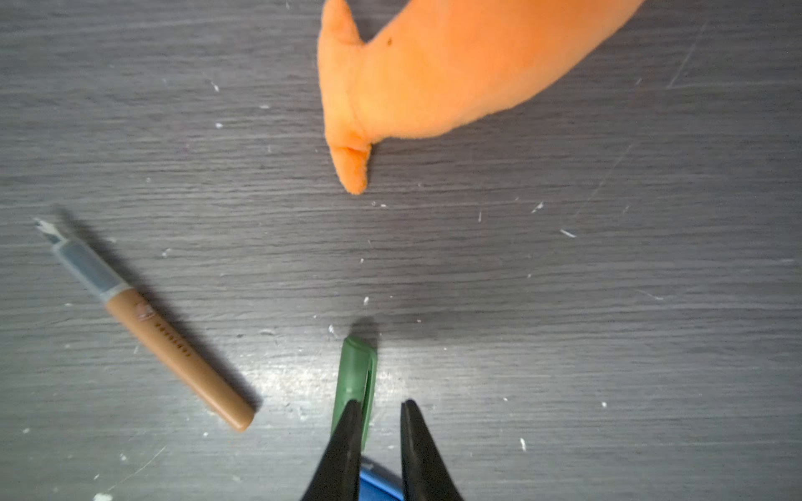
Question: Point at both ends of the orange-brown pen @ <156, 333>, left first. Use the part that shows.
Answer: <38, 218> and <249, 424>

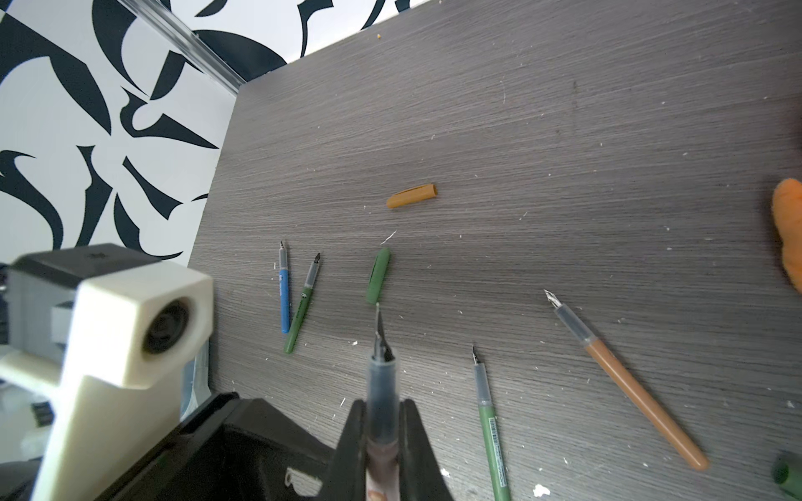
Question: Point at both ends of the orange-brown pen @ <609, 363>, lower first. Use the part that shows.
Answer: <705, 469> and <543, 290>

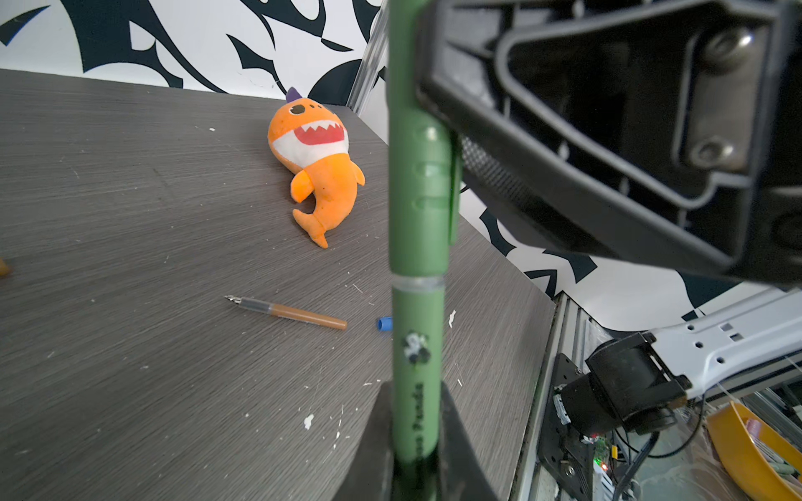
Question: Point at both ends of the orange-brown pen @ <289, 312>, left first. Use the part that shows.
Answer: <223, 297> and <346, 326>

